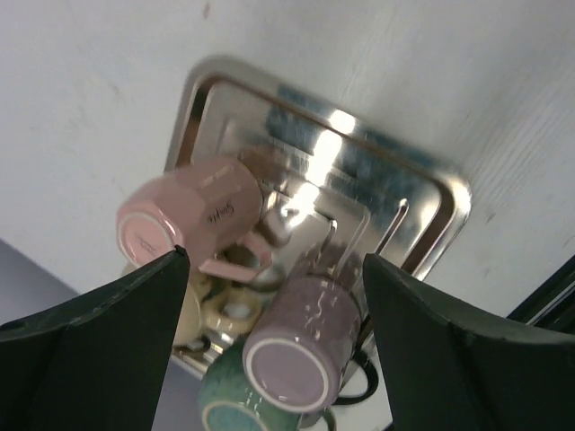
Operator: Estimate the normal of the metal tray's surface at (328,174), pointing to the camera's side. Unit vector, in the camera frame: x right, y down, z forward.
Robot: [-0.33, 0.34, -0.88]
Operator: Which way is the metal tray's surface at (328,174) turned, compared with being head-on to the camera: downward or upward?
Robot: Downward.
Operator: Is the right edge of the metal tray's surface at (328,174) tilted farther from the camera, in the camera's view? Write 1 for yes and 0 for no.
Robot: 0
